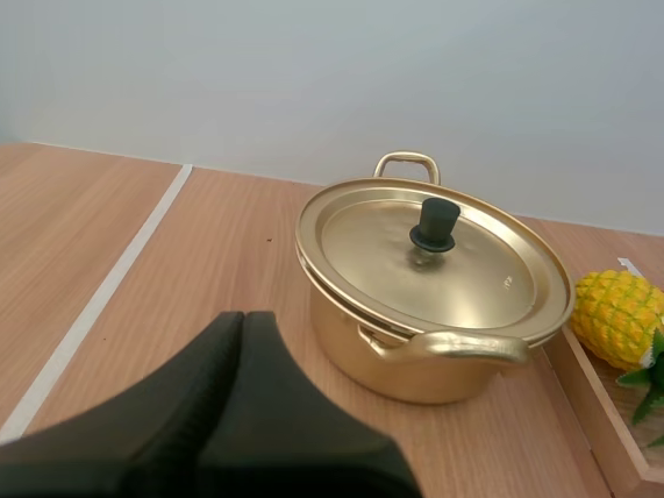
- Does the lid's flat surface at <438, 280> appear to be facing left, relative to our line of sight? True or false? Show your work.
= Normal (right, down, forward): [0.14, -0.82, -0.55]
Result: false
